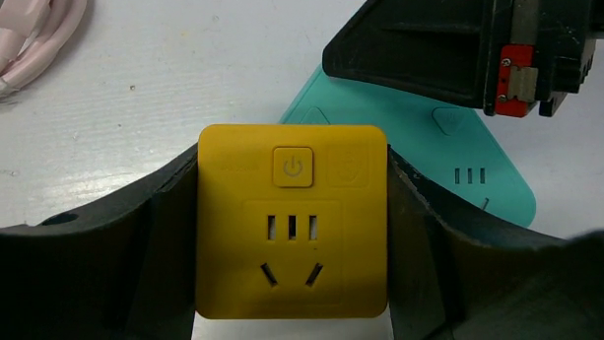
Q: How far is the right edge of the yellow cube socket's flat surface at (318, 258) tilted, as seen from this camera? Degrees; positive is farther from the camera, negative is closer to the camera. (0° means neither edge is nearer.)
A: 3
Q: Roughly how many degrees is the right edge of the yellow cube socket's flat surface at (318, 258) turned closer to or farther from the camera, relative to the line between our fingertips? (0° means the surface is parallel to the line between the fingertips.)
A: farther by 3°
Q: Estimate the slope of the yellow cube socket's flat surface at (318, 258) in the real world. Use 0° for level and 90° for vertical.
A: 7°
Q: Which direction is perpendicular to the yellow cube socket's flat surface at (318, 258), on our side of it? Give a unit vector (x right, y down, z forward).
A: x=0.02, y=0.01, z=-1.00
